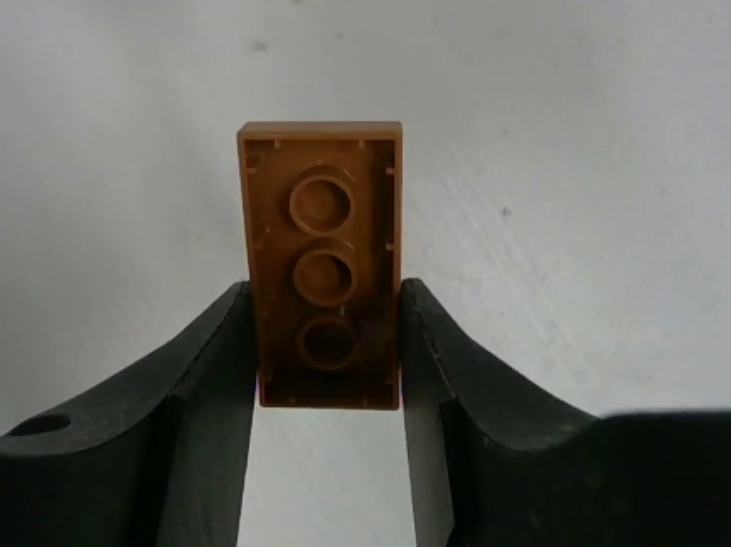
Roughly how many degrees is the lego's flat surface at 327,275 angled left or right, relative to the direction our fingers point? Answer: 0 degrees
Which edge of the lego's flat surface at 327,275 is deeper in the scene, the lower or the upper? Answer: The lower edge
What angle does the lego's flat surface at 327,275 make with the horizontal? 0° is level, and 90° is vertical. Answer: 23 degrees
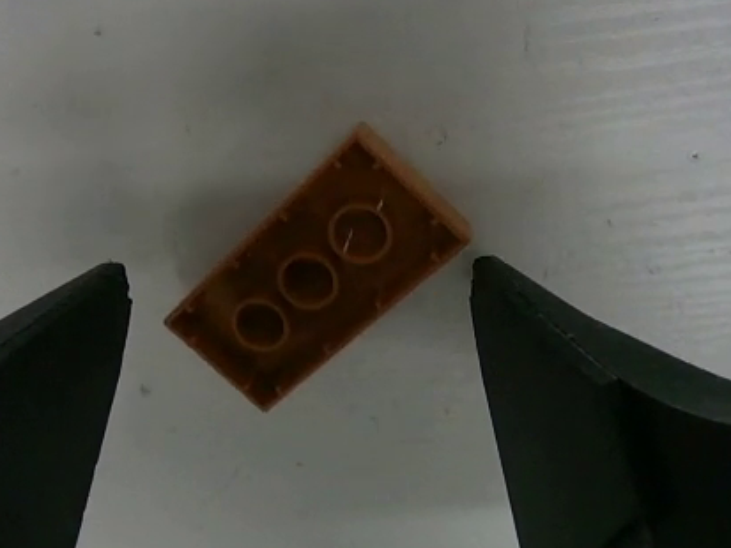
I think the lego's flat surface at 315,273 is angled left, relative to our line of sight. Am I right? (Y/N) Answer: Y
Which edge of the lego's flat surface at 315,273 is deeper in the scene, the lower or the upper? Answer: The lower edge
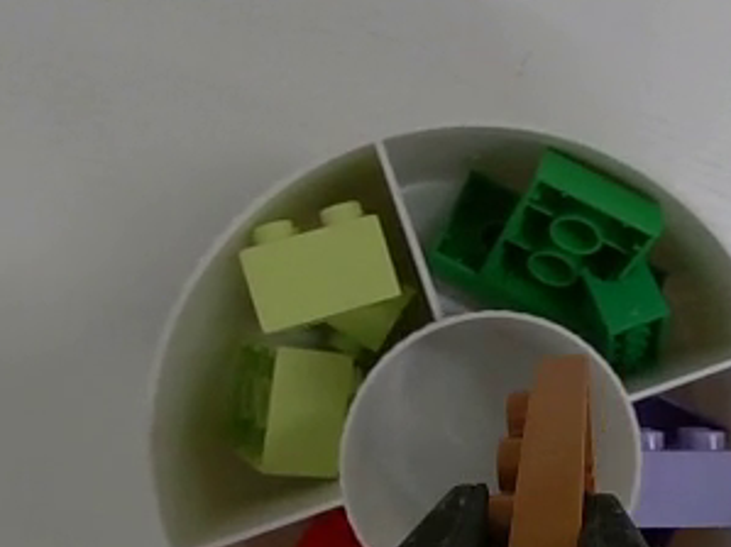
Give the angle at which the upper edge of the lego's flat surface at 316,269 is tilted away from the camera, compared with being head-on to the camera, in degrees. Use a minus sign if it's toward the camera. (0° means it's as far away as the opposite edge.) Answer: 4
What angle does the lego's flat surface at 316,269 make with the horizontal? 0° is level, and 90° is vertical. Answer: 2 degrees
